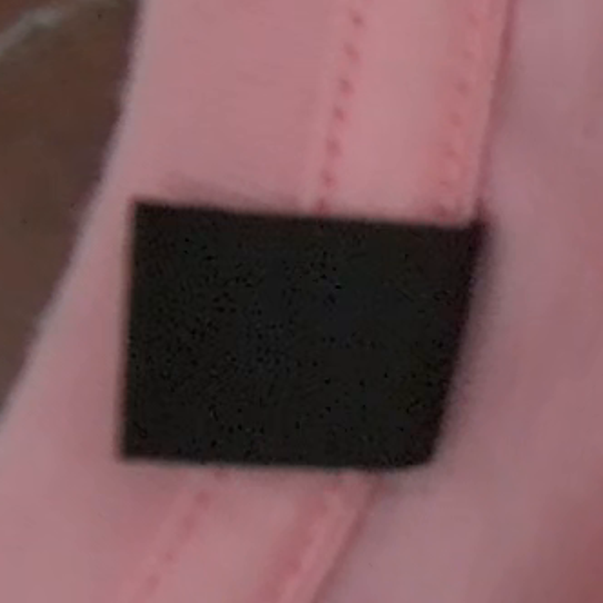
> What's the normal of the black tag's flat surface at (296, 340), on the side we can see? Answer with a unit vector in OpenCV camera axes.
(-0.21, 0.08, -0.97)
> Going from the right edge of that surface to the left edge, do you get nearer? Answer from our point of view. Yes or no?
no
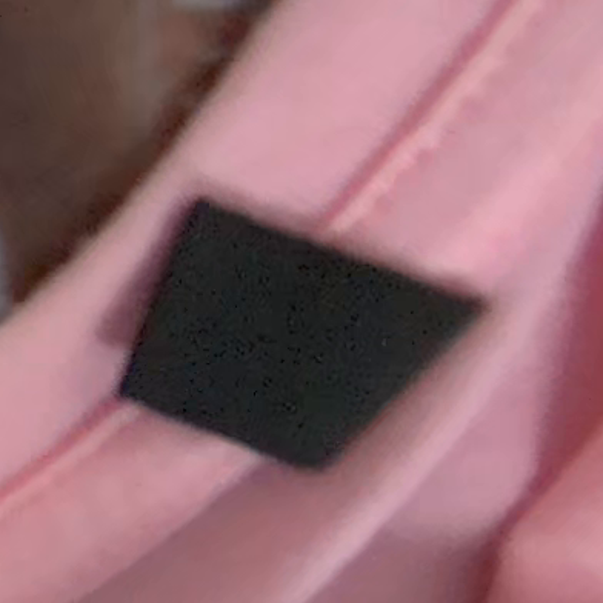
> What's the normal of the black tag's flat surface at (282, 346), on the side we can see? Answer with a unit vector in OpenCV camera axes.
(0.60, 0.27, -0.75)
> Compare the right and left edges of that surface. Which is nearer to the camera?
left
